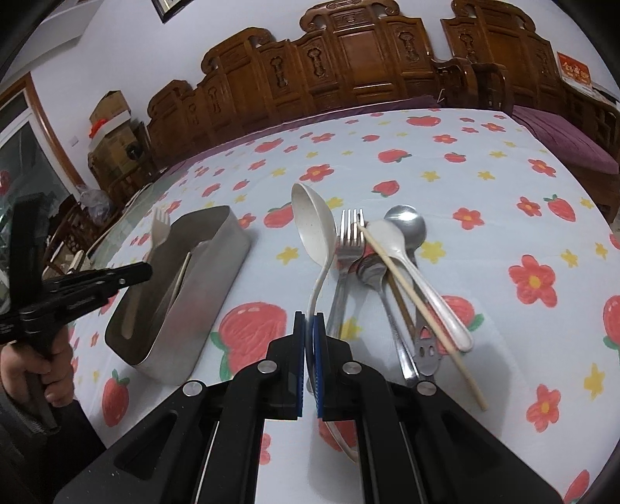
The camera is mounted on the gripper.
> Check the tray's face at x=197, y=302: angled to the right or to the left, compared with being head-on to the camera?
right
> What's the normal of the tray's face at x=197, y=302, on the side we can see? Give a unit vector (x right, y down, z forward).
x=0.92, y=0.00, z=-0.39
